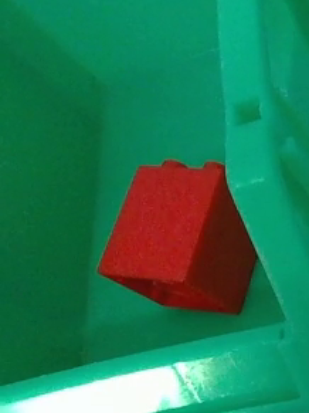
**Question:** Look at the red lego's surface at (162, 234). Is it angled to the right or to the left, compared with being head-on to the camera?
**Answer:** to the left

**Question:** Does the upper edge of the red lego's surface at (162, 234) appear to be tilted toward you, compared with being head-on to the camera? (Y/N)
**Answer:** N

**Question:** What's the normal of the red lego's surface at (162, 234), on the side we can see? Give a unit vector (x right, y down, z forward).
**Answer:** x=-0.55, y=-0.44, z=-0.71

